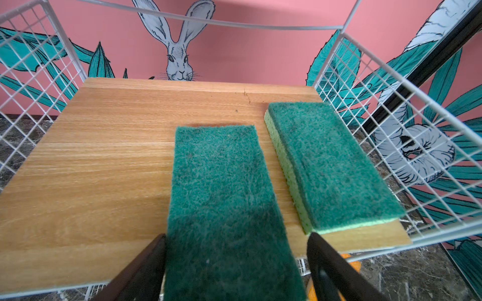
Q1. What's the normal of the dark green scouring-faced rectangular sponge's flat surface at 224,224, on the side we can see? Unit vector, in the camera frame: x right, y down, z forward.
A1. x=0.10, y=-0.62, z=-0.78

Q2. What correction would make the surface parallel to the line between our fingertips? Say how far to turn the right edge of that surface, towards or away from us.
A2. turn it towards us by 4°

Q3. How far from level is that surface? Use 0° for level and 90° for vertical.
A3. 2°

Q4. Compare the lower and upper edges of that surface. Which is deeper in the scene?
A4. upper

